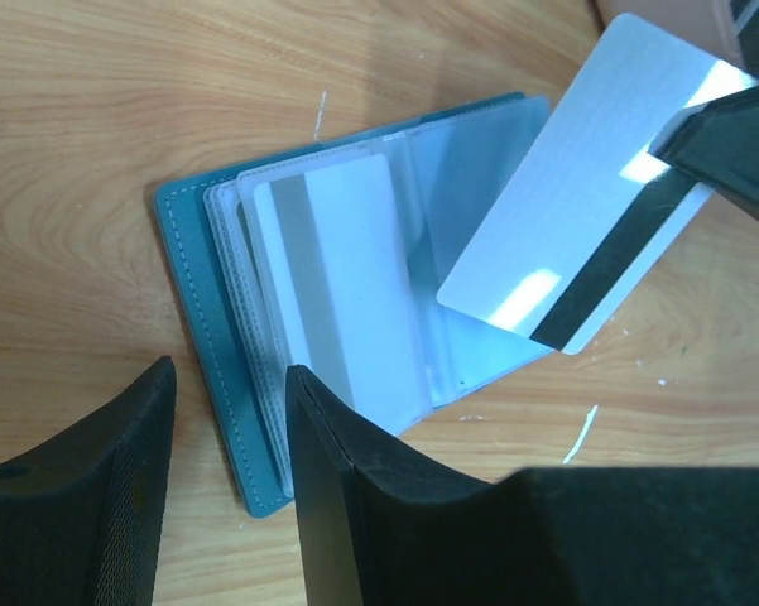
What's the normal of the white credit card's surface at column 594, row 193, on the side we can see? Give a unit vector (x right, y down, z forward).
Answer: [0.14, 0.44, -0.89]
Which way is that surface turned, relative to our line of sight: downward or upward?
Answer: downward
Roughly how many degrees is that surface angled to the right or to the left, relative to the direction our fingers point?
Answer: 5 deg to the left
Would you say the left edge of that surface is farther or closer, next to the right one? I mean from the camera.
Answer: closer
